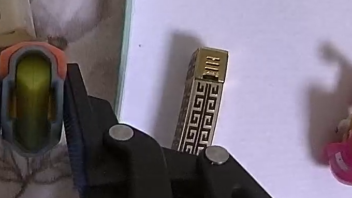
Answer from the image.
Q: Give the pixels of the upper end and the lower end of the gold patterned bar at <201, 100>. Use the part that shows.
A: <209, 47> and <189, 153>
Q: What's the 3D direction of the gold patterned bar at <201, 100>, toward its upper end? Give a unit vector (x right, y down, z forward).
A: (0.17, -0.98, 0.09)
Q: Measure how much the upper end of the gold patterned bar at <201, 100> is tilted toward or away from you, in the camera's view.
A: away from me by 6 degrees
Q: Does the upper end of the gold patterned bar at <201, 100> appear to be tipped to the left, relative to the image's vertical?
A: no
